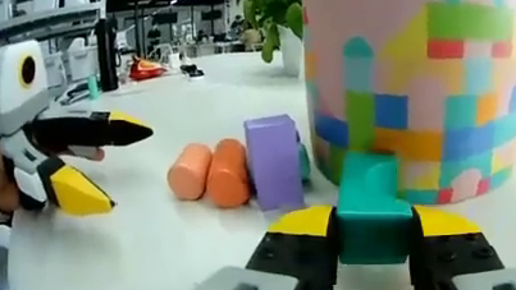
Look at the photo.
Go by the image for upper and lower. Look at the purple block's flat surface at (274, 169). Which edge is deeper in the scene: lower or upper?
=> The lower edge
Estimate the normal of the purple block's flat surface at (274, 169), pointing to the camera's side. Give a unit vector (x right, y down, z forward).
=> x=0.05, y=0.37, z=-0.93
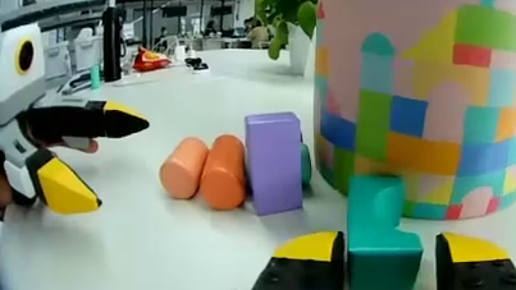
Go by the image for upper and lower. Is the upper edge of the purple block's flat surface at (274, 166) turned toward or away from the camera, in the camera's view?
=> Toward
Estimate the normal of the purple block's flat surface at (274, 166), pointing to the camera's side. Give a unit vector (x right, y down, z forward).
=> x=0.04, y=0.37, z=-0.93
